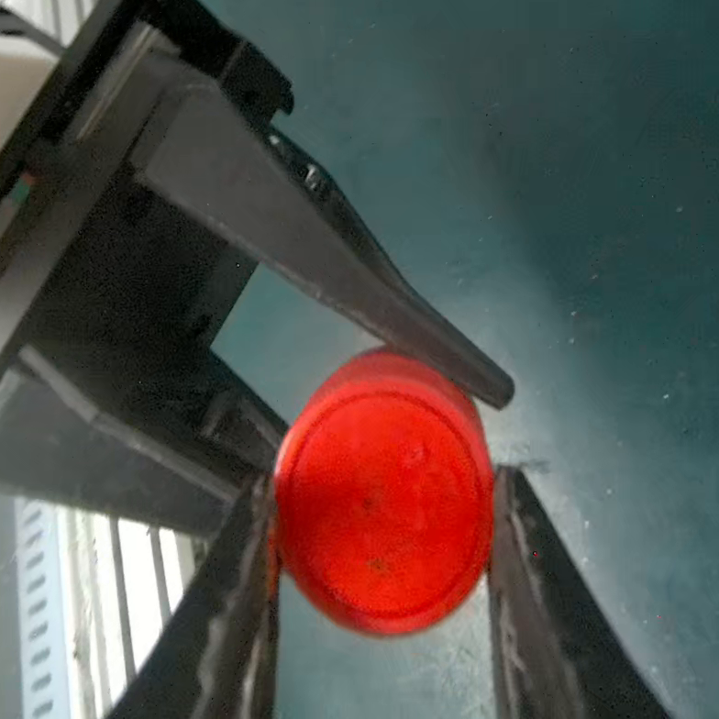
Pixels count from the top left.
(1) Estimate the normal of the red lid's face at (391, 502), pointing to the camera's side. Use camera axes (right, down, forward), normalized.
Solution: (-0.10, 0.18, -0.98)
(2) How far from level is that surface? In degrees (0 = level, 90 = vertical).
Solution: 30 degrees
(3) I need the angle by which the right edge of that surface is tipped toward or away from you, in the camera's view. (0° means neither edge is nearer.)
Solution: toward me by 3 degrees
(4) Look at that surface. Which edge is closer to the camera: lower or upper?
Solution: the upper edge
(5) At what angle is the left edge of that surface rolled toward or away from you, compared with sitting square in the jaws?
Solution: away from me by 5 degrees
